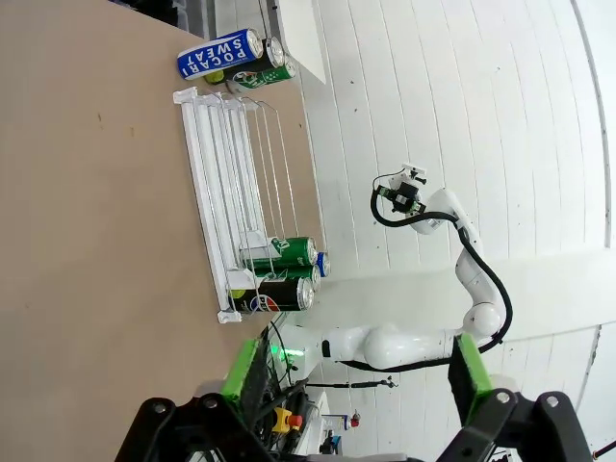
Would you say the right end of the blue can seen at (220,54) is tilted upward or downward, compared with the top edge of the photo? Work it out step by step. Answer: Ends: right (261,41); left (178,70)
Result: up
